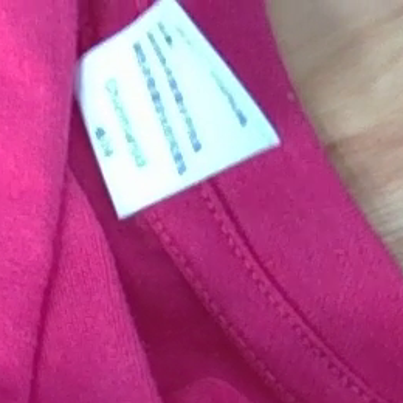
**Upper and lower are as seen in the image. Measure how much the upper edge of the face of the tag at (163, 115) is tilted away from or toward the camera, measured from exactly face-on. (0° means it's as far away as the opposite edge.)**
0°.

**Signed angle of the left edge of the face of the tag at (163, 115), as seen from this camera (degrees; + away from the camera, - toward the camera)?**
16

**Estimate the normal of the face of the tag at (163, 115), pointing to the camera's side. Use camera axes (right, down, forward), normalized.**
(-0.24, 0.06, -0.97)

